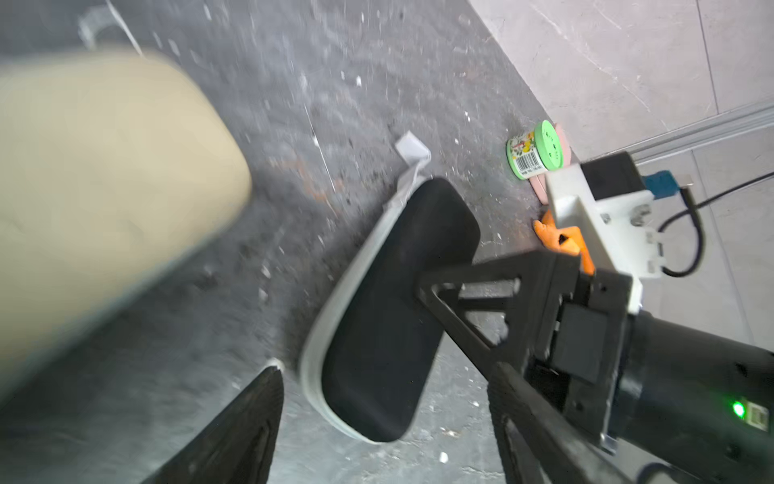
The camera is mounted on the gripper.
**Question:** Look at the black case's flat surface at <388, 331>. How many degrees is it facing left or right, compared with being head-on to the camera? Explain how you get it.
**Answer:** Normal (right, down, forward): [0.61, -0.14, -0.78]
Result: 38° right

